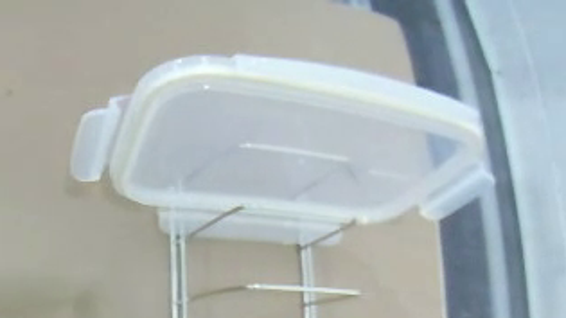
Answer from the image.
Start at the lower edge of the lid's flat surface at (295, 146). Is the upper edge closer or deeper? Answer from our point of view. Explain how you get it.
Normal (right, down, forward): (0.10, 0.90, -0.43)
Result: closer
